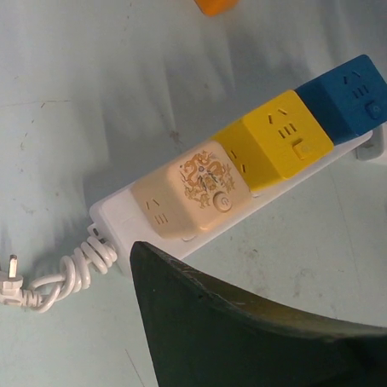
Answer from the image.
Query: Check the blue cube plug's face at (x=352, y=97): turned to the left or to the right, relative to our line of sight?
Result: right
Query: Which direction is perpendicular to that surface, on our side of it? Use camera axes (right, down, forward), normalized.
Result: [0.52, -0.21, -0.82]
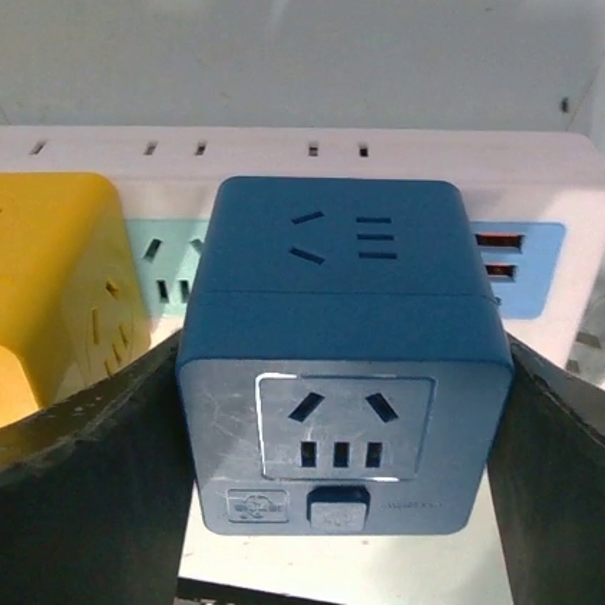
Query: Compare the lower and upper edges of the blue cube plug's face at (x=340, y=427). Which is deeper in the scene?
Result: lower
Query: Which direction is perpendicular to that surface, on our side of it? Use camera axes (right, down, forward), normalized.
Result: [-0.03, 0.64, -0.77]
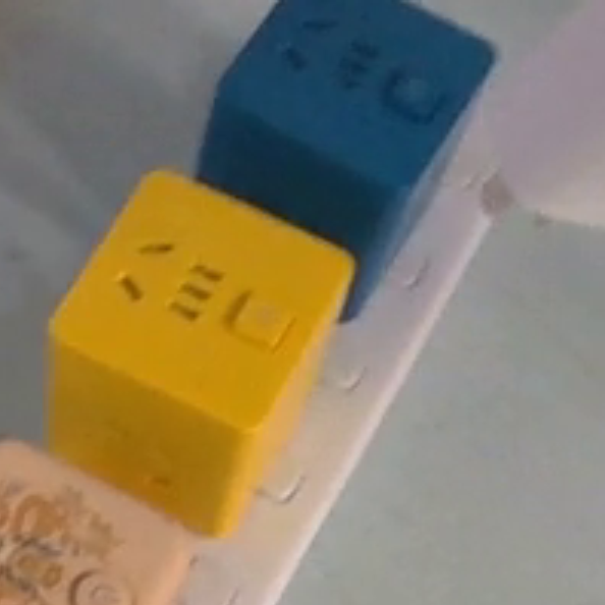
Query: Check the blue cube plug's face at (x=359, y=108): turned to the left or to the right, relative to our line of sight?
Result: right
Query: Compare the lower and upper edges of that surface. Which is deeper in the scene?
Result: upper
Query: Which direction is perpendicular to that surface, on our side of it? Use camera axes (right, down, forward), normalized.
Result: [0.20, -0.55, -0.81]
